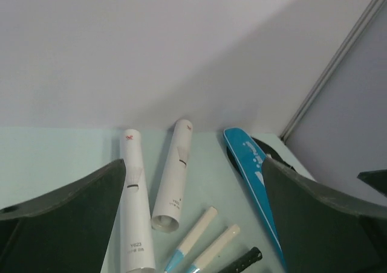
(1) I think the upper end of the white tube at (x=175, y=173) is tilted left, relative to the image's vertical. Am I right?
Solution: No.
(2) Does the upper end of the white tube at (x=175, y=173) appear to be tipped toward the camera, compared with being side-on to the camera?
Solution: No.
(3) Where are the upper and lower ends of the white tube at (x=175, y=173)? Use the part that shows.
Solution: (x=186, y=119) and (x=163, y=231)
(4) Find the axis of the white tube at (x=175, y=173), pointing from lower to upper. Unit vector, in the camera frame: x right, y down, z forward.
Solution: x=0.08, y=-0.57, z=0.82
